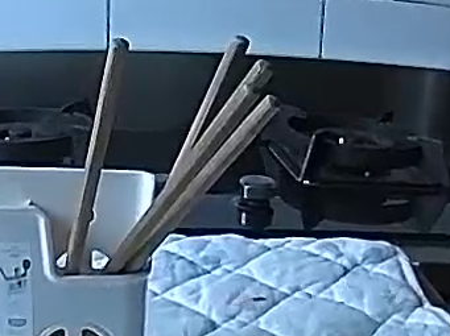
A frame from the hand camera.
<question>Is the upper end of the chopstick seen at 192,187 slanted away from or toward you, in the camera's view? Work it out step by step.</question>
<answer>Ends: upper 275,101; lower 110,274
Axis, lower to upper (right, down, forward): [0.58, -0.60, -0.55]
Result: toward</answer>
